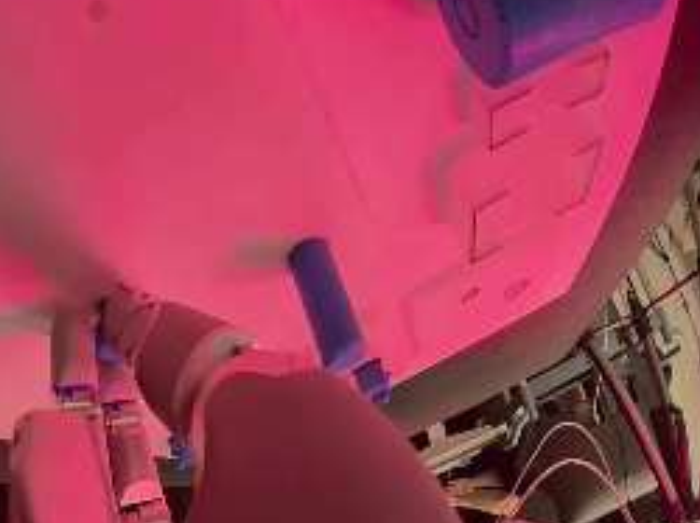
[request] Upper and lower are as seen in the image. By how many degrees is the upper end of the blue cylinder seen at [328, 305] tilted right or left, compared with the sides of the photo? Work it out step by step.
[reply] Ends: upper [304, 242]; lower [349, 369]
Result: left by 20°
